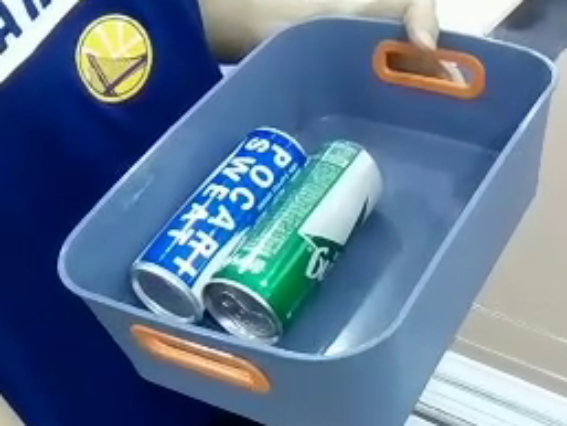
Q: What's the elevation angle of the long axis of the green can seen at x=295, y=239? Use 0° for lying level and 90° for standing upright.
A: 1 deg
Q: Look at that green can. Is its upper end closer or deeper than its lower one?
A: deeper
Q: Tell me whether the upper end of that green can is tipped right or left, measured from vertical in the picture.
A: right
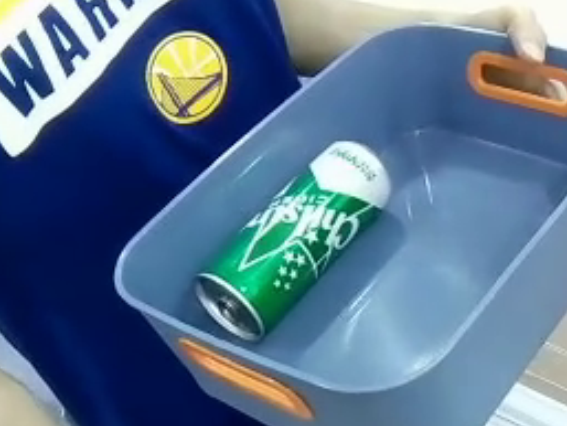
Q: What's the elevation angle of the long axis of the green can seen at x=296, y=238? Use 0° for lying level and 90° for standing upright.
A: 2 deg
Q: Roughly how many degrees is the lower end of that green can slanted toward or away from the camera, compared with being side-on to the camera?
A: 25 deg toward the camera
